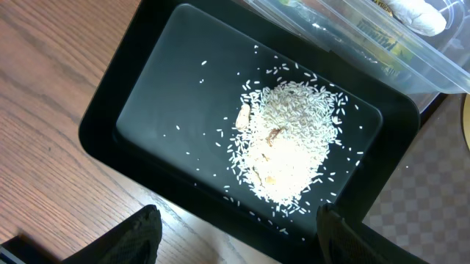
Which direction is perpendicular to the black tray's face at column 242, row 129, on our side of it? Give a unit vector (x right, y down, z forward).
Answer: [-0.06, 0.06, -1.00]
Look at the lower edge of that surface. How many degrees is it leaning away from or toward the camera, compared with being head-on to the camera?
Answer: Away by 3 degrees.
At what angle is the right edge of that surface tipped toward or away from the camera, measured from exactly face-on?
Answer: Toward by 2 degrees.
